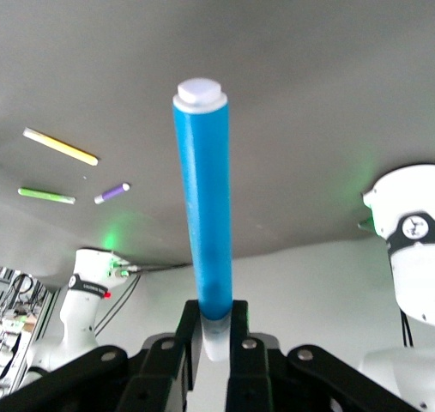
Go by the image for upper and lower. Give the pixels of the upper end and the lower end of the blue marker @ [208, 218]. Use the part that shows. [199, 78] and [218, 360]
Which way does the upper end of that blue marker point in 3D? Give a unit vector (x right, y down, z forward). x=-0.04, y=-0.80, z=-0.60
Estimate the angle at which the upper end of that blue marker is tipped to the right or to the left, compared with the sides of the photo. 4 deg to the left
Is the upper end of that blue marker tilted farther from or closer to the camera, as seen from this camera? Closer to the camera
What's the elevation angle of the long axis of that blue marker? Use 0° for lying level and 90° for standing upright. 24 deg
